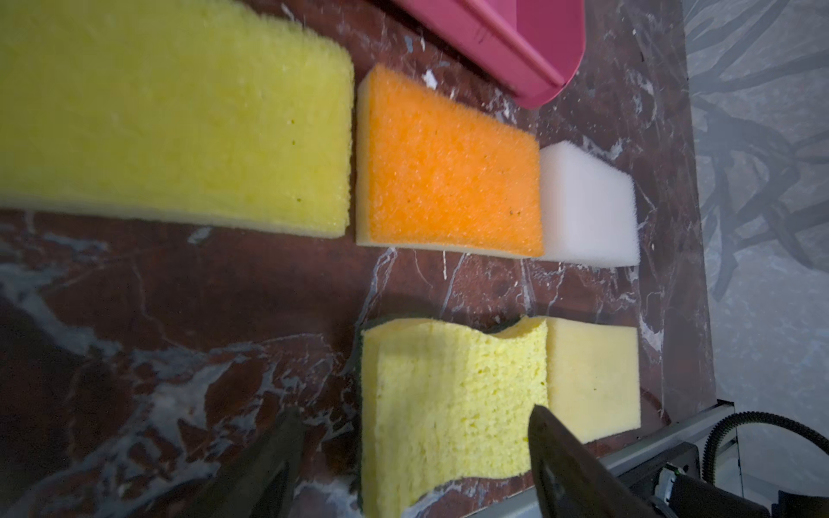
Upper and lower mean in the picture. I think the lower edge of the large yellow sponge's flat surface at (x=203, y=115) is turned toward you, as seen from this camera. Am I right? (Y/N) Y
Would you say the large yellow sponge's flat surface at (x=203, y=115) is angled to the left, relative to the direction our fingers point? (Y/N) N
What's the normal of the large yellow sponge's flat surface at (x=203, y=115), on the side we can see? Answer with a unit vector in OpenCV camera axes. x=0.54, y=-0.08, z=-0.84
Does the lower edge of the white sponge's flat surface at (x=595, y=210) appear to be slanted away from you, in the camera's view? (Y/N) N
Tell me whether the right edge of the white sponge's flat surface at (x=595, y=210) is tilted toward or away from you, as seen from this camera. Away.
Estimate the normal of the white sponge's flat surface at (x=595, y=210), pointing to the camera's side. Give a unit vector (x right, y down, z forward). x=0.54, y=-0.08, z=-0.84
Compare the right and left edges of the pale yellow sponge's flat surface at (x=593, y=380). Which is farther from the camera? Right.
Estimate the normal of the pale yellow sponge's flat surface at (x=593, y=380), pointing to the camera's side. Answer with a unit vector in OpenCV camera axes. x=0.55, y=-0.09, z=-0.83
